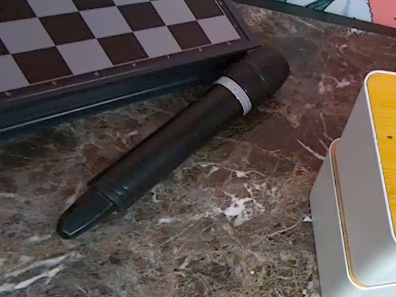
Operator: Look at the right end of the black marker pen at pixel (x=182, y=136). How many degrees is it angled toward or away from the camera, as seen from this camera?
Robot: 18 deg away from the camera
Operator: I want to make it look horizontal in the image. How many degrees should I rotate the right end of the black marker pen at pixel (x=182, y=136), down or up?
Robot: turn it 38 deg down
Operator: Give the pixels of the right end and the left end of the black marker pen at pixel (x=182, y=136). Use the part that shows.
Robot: (x=284, y=57) and (x=56, y=233)
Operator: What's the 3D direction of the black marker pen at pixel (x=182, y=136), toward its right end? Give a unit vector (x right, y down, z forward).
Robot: (0.71, -0.64, 0.29)
